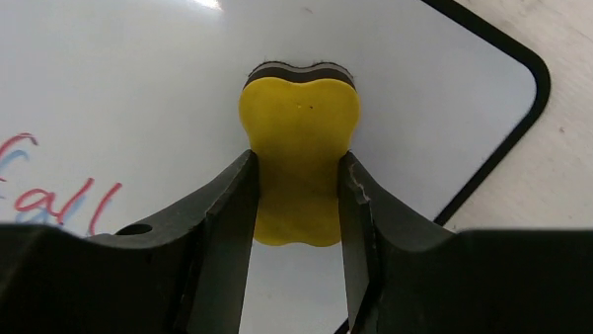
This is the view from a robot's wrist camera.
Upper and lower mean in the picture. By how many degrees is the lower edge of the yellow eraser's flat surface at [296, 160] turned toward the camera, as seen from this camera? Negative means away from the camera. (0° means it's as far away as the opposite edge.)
-33
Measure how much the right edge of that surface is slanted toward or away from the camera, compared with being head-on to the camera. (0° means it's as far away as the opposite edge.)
3 degrees toward
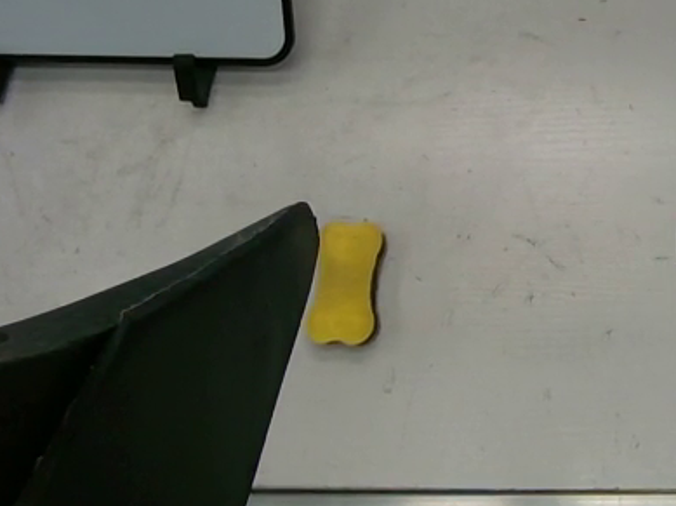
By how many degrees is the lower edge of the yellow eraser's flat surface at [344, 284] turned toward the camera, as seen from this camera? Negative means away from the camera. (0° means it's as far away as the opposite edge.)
10
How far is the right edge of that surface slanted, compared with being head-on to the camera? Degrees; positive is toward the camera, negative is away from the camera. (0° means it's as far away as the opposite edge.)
17
